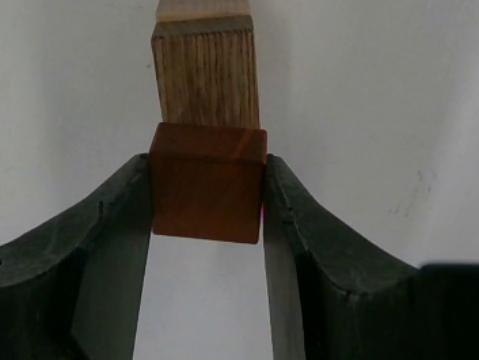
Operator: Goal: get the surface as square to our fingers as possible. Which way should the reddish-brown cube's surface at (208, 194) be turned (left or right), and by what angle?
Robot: turn it right by 2 degrees
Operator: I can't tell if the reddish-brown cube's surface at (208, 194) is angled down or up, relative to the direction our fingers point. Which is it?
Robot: up
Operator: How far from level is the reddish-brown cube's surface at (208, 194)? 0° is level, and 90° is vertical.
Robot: 3 degrees
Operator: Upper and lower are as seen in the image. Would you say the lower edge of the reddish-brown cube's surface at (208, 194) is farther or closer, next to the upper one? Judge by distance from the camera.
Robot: farther
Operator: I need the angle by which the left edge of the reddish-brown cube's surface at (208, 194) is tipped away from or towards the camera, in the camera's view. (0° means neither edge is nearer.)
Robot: away by 5 degrees
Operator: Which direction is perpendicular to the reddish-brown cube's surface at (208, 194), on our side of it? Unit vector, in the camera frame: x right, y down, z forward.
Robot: [-0.02, 0.58, -0.81]
